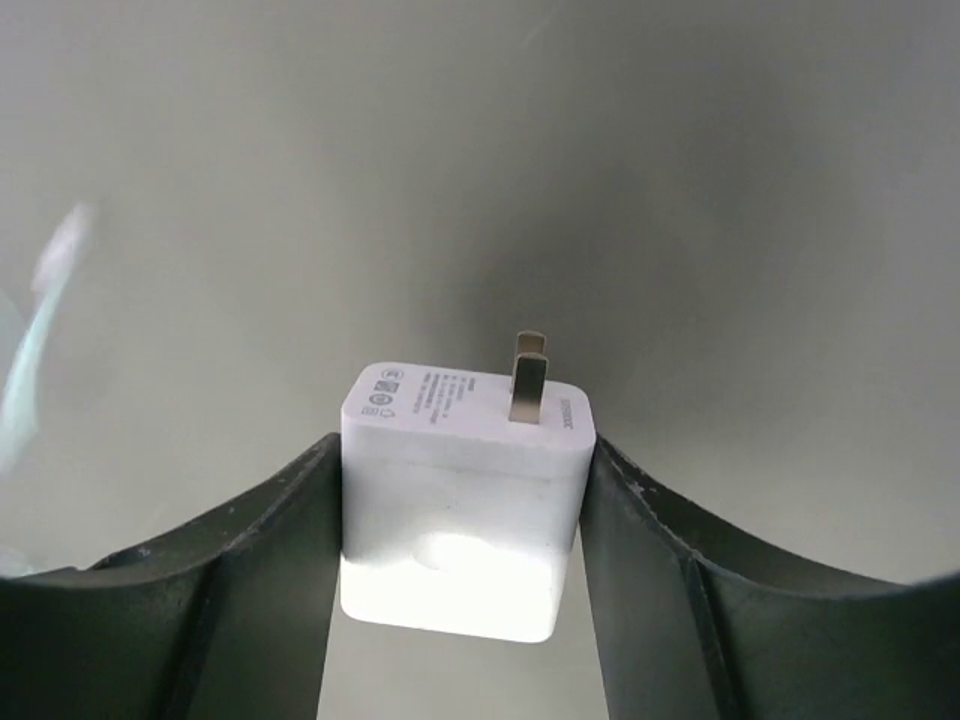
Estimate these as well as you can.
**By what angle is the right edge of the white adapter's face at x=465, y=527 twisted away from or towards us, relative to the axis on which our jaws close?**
5 deg towards

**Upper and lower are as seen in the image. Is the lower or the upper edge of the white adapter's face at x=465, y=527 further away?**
lower

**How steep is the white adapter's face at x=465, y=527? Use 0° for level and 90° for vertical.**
24 deg

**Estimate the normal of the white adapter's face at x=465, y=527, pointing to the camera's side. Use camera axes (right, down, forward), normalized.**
[-0.07, 0.40, -0.91]

